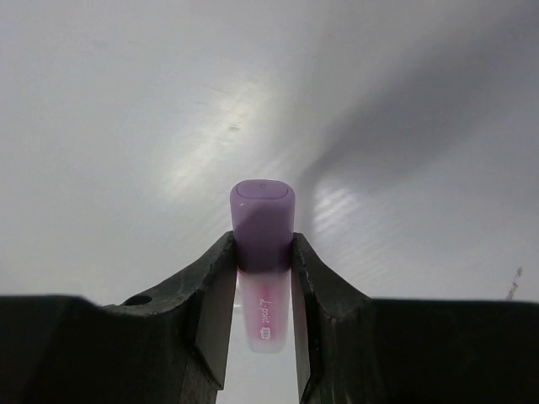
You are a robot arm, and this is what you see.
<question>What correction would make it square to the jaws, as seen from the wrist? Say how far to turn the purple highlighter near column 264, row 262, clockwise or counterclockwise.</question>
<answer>0°</answer>
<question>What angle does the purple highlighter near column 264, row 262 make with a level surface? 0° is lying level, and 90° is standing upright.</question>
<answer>12°</answer>
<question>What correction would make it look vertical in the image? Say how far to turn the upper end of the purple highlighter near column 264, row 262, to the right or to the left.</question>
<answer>Turn it right by 2°</answer>
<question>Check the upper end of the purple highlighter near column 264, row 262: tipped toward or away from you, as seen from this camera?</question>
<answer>Toward</answer>
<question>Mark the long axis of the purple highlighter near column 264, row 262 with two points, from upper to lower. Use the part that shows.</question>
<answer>column 261, row 180 and column 267, row 352</answer>
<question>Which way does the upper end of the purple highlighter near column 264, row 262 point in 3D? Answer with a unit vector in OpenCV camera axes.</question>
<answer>[-0.01, -0.80, -0.60]</answer>
